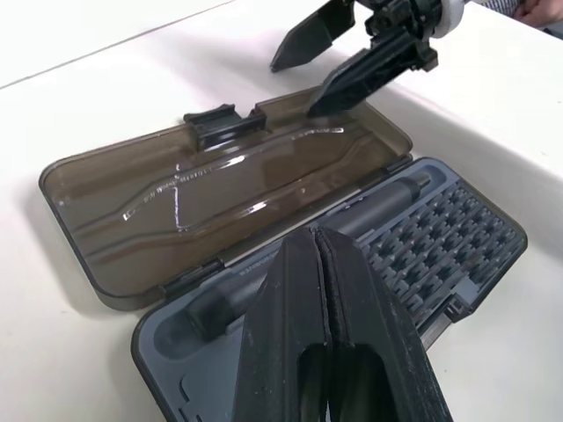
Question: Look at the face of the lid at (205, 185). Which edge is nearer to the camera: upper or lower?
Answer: Lower

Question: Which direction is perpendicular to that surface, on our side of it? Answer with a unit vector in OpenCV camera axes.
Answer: (0.22, -0.57, -0.79)

